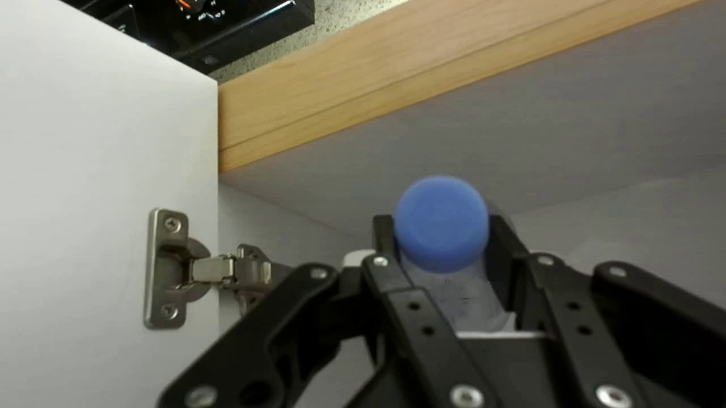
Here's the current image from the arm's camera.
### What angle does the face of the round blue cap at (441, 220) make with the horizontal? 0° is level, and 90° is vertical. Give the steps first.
Normal (right, down, forward): (-0.08, -0.38, -0.92)
Up: (0.13, 0.93, -0.34)
Result: 87°

